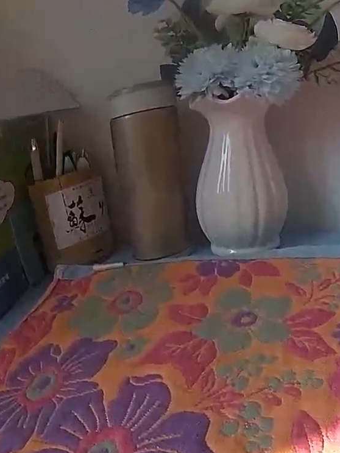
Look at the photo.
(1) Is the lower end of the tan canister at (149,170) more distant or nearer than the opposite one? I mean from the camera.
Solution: More distant.
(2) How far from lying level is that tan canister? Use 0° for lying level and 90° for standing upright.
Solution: 88°.
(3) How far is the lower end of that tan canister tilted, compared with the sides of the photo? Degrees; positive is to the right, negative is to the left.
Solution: 9
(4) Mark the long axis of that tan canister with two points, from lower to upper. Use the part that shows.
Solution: (165,257) and (138,84)
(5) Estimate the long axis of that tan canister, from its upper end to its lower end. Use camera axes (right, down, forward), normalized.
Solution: [0.20, 0.93, 0.30]
